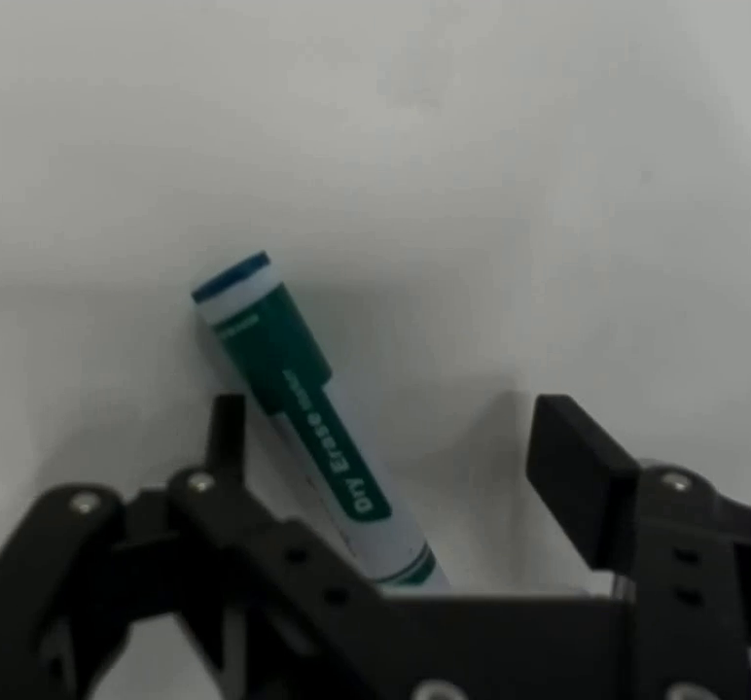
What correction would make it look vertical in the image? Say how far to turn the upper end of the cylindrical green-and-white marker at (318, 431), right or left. Turn it 30° right
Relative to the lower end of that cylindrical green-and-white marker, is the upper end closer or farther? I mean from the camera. Closer
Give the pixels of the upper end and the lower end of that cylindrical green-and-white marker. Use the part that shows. (225, 270) and (418, 605)
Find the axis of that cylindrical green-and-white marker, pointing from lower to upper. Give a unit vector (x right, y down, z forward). (-0.47, -0.86, -0.21)
